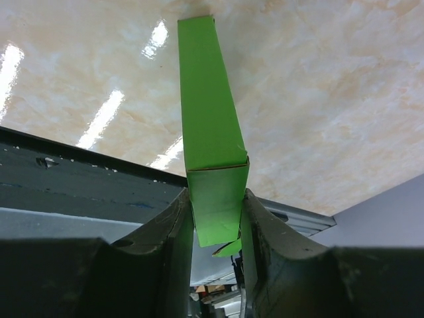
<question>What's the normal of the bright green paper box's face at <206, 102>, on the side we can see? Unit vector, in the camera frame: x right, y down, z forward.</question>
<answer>(-0.03, -0.59, -0.81)</answer>
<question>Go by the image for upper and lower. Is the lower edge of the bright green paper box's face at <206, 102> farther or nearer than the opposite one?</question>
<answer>Nearer.</answer>
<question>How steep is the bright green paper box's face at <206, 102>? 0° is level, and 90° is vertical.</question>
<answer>89 degrees.</answer>
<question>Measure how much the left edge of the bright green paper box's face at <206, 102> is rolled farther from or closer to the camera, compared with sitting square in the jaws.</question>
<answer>0 degrees.</answer>
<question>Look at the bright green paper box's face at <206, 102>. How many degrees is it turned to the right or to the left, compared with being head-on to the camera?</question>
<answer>4 degrees left.</answer>
